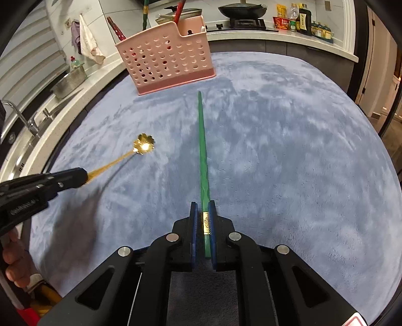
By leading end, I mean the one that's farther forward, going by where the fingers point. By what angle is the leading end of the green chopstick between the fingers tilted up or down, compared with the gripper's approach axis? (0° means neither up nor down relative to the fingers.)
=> 37 deg up
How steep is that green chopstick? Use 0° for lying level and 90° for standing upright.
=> 3 deg
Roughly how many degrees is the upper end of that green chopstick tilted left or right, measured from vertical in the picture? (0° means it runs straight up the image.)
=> 3 deg left
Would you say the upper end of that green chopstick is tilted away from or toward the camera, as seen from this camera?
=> Away
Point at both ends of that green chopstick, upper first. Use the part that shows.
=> (199, 91) and (207, 258)
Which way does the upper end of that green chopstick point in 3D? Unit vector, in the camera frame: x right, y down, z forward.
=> [-0.03, -0.77, 0.64]
